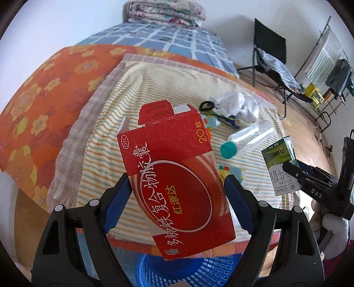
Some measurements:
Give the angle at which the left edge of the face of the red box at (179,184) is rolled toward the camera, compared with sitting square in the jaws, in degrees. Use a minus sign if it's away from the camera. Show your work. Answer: Normal (right, down, forward): [0.07, -0.12, -0.99]
Line between the fingertips: [1.00, 0.01, 0.01]
Result: 4
